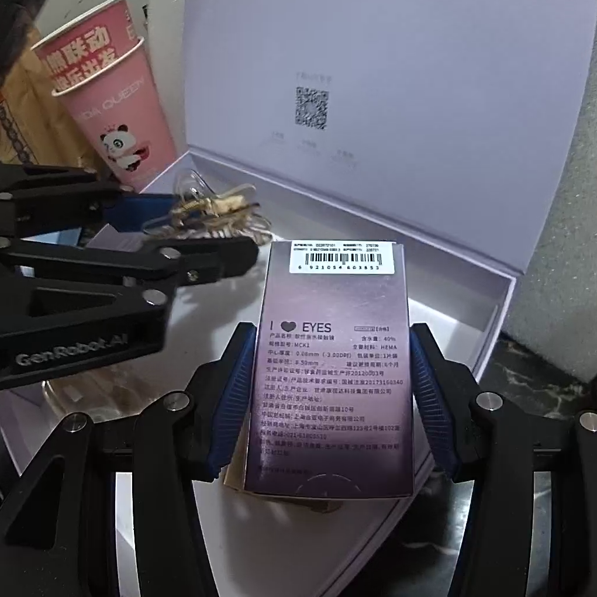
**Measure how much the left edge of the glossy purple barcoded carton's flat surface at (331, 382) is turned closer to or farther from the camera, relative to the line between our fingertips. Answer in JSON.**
{"direction": "farther", "degrees": 1}

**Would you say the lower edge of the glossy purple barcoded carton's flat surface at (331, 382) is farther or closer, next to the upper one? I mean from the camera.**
Closer.

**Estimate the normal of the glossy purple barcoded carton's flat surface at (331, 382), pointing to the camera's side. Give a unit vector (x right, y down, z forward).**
x=-0.10, y=-0.43, z=-0.90

